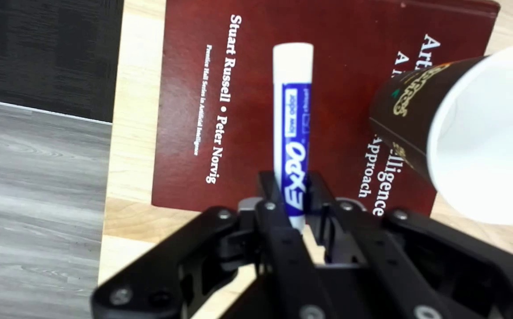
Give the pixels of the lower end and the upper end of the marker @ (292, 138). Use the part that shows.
(291, 231) and (293, 42)
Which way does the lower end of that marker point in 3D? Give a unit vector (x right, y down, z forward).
(0.02, 0.98, 0.21)
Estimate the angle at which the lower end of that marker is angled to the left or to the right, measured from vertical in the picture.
0°
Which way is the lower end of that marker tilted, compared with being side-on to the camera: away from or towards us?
away from us
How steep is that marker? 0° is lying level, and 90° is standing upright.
6°
